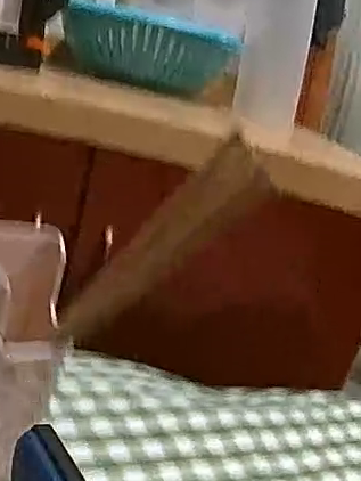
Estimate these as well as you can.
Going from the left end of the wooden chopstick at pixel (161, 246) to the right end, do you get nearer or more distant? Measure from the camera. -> nearer
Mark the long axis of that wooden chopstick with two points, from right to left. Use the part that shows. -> (258, 154) and (60, 335)
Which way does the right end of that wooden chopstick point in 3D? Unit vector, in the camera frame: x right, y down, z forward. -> (0.74, -0.64, -0.19)
